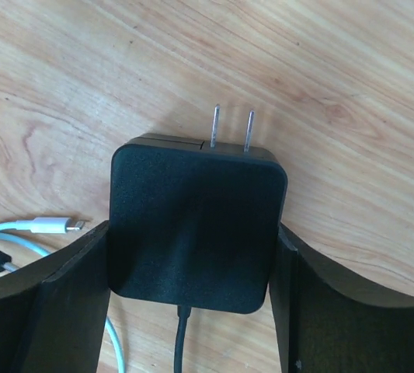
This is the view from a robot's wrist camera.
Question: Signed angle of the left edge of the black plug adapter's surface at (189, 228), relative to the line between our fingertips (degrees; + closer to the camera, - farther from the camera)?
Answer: -1

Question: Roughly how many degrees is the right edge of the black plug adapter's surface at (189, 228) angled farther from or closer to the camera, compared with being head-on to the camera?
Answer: 4 degrees closer to the camera.

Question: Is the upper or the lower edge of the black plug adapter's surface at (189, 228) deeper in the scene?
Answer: The lower edge.

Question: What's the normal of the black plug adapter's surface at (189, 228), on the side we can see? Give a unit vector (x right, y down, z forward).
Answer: x=-0.01, y=0.25, z=-0.97

